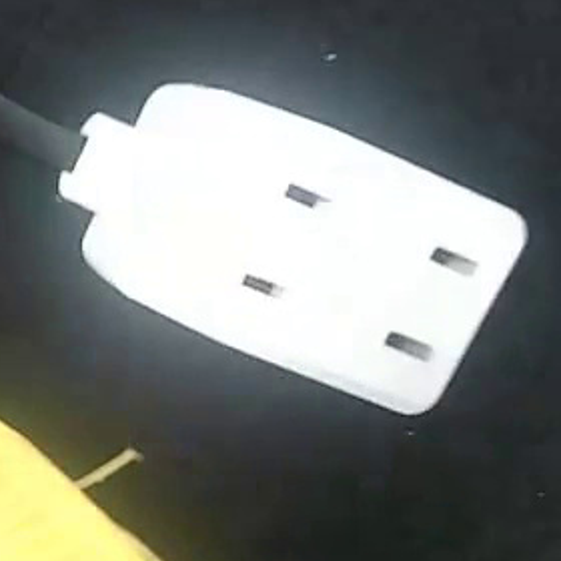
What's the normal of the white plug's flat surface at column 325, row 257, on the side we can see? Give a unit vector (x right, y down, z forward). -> [0.32, 0.21, -0.93]
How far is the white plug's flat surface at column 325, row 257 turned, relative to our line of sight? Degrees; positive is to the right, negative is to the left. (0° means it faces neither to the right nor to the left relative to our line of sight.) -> 21
